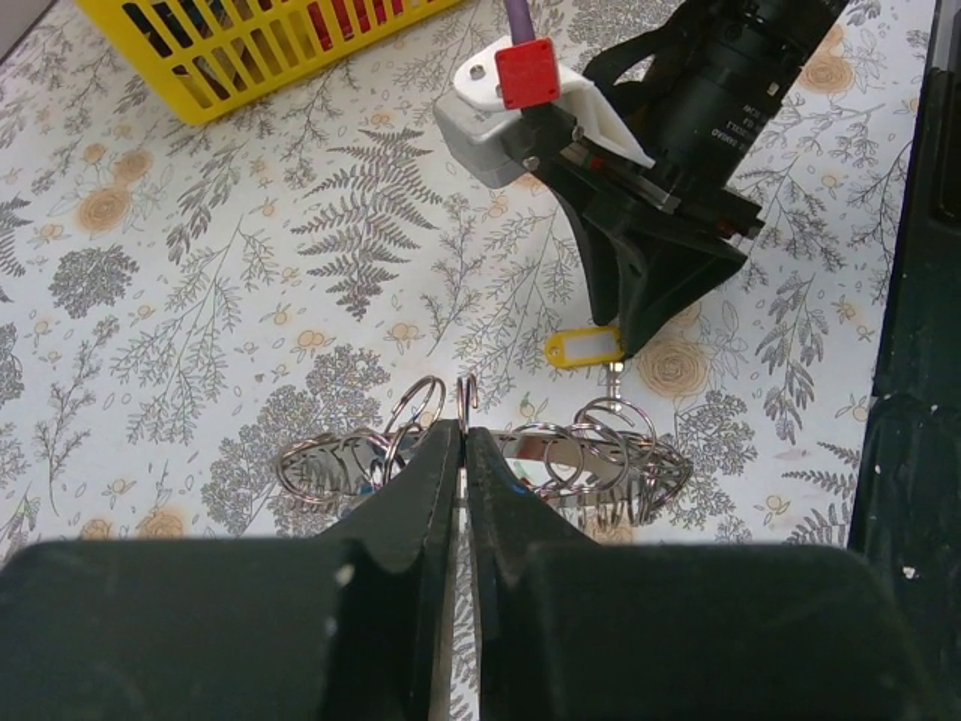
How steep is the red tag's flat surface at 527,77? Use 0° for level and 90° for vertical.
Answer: 16 degrees
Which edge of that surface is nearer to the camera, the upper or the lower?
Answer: lower
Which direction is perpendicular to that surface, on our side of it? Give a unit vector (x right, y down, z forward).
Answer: (-0.08, -0.12, -0.99)
